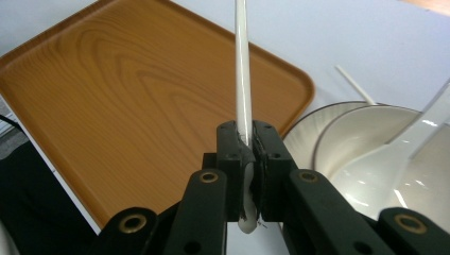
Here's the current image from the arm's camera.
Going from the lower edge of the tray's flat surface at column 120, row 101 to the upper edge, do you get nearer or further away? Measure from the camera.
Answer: Further away
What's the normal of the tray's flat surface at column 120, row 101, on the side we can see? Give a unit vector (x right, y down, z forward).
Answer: x=-0.07, y=-0.48, z=-0.87
